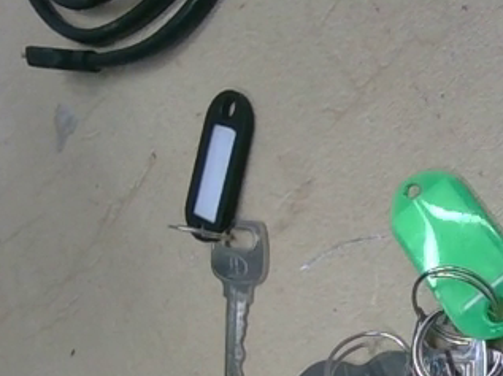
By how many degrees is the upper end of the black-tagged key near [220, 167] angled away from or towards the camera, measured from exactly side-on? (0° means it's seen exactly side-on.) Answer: towards by 4 deg
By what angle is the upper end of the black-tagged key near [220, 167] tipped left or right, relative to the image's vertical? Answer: right by 12 deg
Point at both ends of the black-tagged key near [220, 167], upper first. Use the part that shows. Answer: [236, 92] and [204, 240]
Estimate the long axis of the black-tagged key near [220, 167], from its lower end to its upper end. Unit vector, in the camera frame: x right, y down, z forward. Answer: (0.23, -0.97, -0.08)
